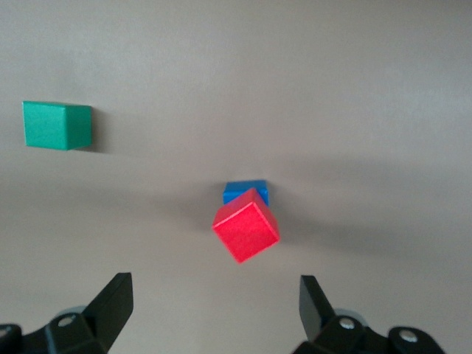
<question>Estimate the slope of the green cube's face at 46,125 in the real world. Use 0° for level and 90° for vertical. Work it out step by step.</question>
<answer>Normal (right, down, forward): x=-0.03, y=0.24, z=-0.97
Up: x=-0.06, y=0.23, z=-0.97
Result: 1 deg</answer>
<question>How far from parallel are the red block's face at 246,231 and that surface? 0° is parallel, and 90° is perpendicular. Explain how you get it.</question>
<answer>Normal (right, down, forward): x=-0.08, y=0.23, z=-0.97
Other normal: x=-0.03, y=0.24, z=-0.97
Result: 3 deg</answer>
